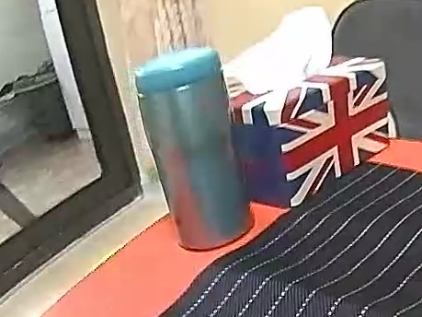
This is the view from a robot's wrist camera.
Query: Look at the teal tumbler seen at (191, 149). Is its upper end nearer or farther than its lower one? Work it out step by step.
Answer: Ends: upper (166, 53); lower (220, 245)
Axis, lower to upper (right, down, forward): x=-0.26, y=-0.90, z=-0.35
Result: nearer
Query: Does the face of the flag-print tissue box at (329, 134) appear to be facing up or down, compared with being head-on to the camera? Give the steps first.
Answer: Normal (right, down, forward): x=0.68, y=0.11, z=-0.73
Result: down
